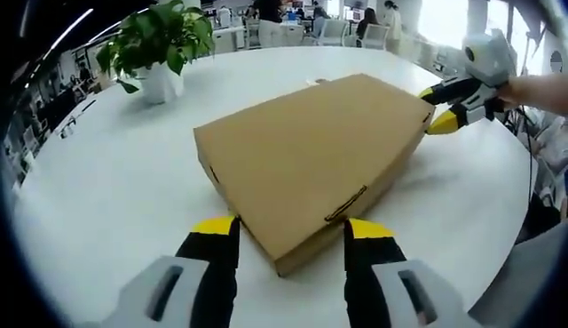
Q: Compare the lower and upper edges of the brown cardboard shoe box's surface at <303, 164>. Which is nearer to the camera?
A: lower
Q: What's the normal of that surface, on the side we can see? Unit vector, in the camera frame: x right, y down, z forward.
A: x=-0.02, y=-0.68, z=-0.74
